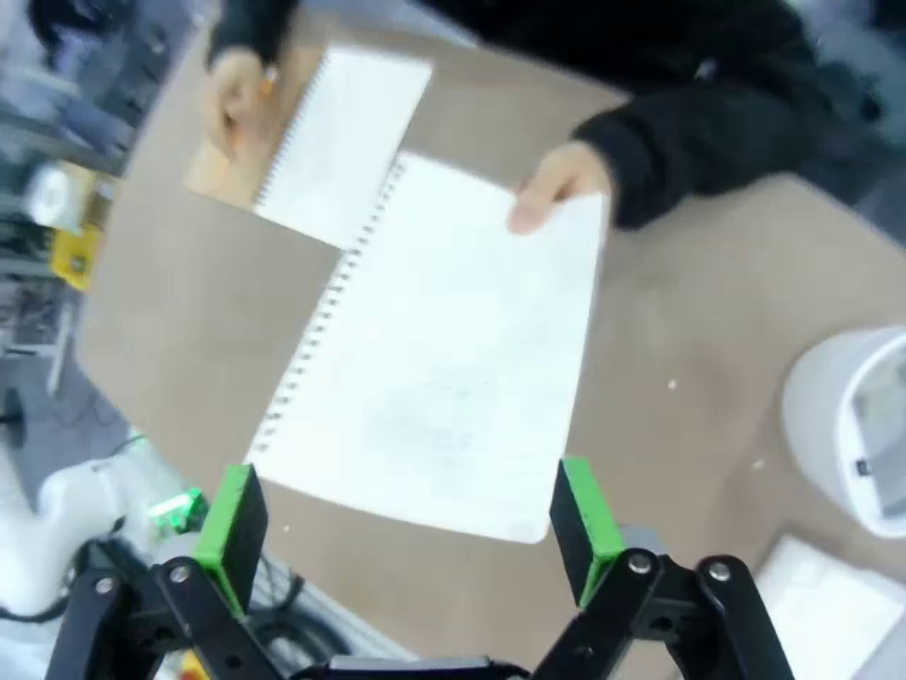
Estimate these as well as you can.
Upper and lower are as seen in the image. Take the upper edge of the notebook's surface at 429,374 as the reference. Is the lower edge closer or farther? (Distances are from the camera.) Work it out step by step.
Normal (right, down, forward): x=0.11, y=-0.53, z=-0.84
Result: Closer
